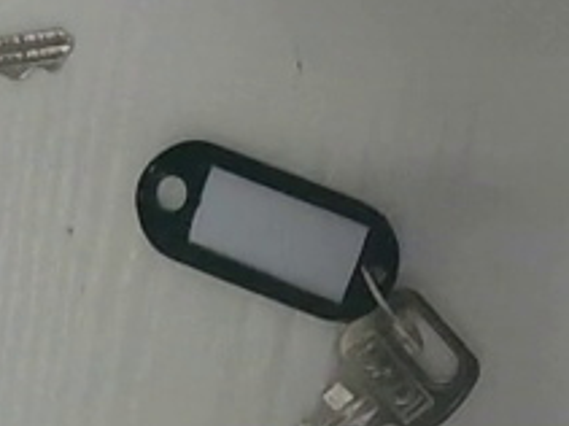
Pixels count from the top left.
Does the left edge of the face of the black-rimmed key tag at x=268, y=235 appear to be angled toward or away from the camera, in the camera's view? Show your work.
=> Normal (right, down, forward): (-0.23, 0.03, -0.97)
Result: Away.
